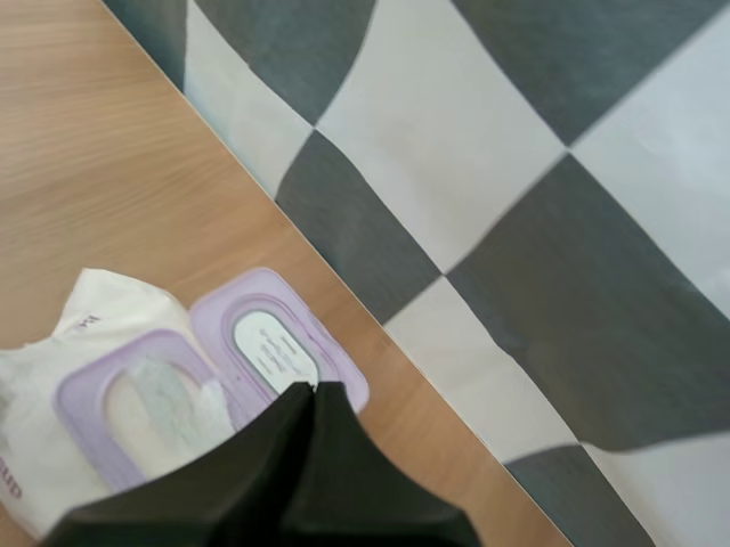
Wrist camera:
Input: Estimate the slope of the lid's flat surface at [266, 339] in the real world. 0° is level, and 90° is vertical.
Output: 6°
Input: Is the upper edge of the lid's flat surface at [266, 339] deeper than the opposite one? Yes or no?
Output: Yes
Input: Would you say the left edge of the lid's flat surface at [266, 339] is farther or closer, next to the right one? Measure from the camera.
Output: Closer
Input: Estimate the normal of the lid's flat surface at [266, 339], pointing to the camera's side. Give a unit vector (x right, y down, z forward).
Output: x=0.51, y=-0.37, z=-0.78
